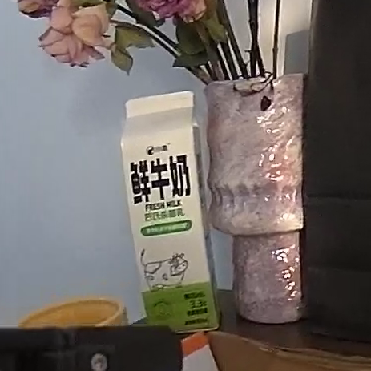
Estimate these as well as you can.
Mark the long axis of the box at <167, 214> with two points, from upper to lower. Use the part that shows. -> <154, 95> and <188, 333>
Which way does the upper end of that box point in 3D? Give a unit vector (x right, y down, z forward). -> [-0.15, -0.99, -0.06]
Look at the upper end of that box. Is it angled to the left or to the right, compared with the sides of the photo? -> Left.
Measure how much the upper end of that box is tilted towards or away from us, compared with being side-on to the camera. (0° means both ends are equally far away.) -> Towards by 6 degrees.
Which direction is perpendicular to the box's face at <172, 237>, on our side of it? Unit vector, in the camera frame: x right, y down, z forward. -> [-0.11, 0.09, -0.99]
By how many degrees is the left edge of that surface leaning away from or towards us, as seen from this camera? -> Away by 7 degrees.
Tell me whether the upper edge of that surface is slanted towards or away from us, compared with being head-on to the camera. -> Towards.
